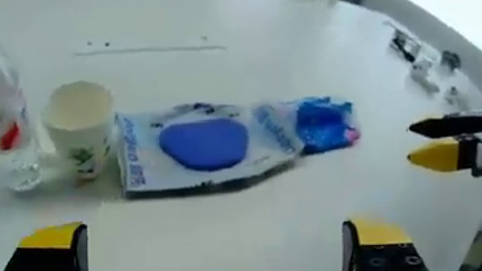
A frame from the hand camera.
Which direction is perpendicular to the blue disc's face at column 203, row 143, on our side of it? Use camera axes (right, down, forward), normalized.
(0.26, -0.70, -0.66)
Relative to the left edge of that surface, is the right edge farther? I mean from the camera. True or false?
true
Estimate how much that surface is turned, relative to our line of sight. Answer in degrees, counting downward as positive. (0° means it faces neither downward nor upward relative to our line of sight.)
-44
